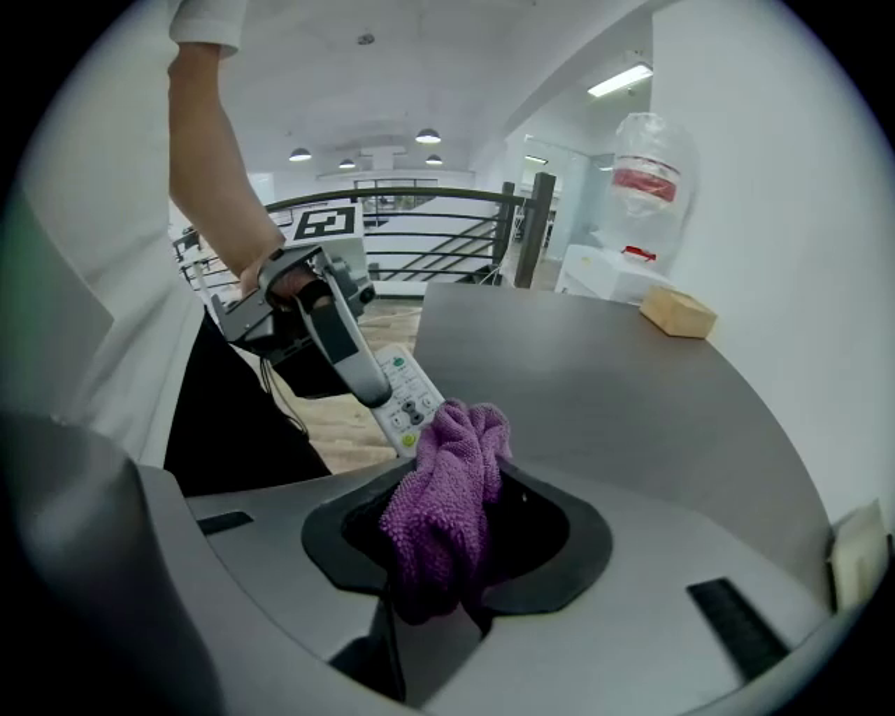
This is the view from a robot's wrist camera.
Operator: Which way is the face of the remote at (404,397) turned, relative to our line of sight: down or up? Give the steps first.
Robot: Normal (right, down, forward): [0.11, -0.50, -0.86]
Result: Up.
